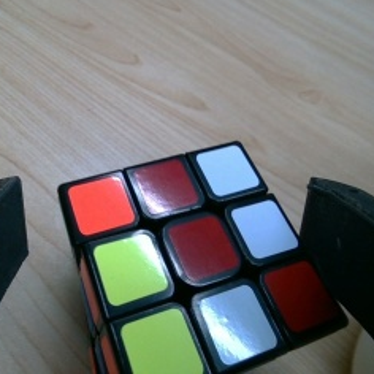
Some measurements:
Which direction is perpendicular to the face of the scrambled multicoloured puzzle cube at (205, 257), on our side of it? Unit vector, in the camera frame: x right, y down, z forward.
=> (0.20, -0.48, -0.85)
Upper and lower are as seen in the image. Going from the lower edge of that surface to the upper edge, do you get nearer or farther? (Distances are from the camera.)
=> farther
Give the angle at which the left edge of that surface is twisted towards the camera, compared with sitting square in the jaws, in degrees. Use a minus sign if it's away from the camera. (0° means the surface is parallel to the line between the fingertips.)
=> 4
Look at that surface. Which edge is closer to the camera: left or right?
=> the left edge
